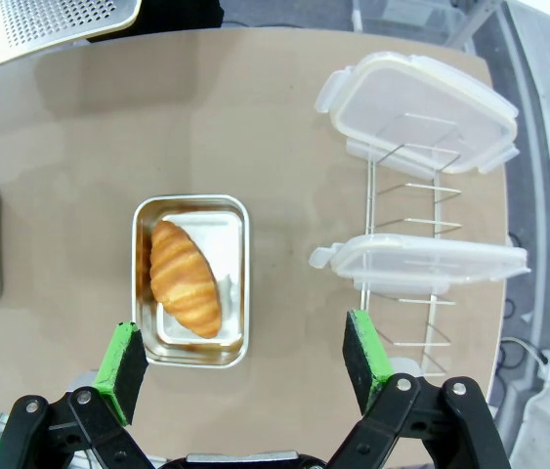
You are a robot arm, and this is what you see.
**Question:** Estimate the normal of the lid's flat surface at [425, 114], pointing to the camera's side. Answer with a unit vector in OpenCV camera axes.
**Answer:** [-0.20, 0.96, -0.22]

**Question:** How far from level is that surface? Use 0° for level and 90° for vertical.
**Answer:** 80°.

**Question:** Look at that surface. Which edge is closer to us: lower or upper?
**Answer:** Upper.

